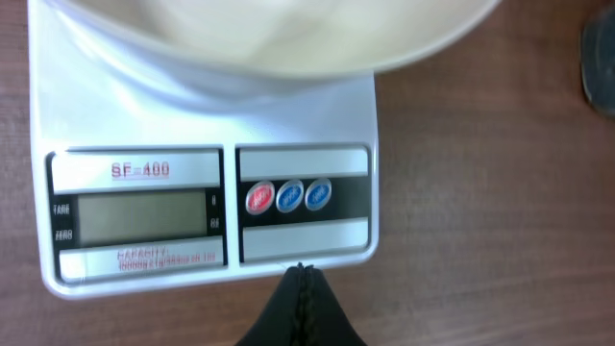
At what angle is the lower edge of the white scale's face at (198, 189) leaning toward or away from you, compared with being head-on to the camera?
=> 6 degrees away
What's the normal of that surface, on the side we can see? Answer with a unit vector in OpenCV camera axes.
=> [0.28, 0.05, -0.96]
